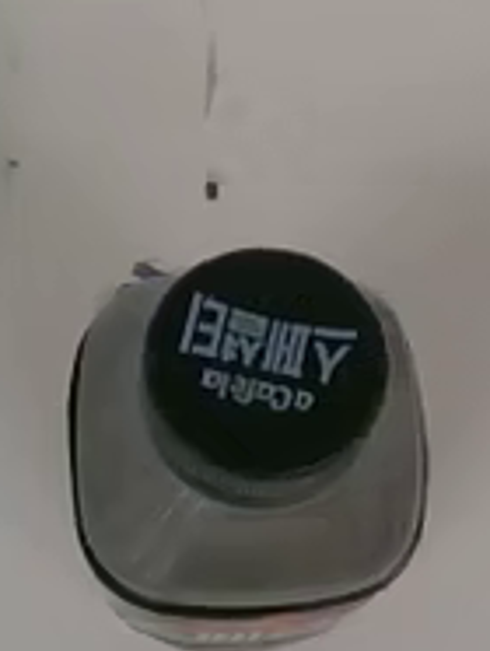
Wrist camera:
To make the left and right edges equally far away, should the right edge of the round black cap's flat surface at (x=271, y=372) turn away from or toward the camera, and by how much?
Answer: turn it 3 deg toward the camera
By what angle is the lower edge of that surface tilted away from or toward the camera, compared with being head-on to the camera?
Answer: 18 deg toward
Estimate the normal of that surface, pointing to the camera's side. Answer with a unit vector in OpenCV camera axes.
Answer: x=0.04, y=-0.34, z=-0.94
